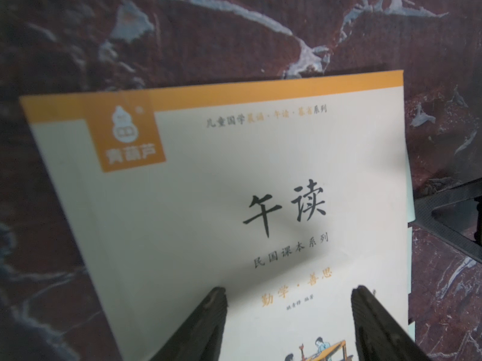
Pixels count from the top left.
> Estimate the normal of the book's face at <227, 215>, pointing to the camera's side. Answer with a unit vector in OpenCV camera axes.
(0.17, 0.15, -0.97)
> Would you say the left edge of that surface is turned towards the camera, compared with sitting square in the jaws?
yes
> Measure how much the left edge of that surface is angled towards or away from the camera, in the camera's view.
towards by 7 deg
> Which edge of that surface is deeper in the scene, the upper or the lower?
lower
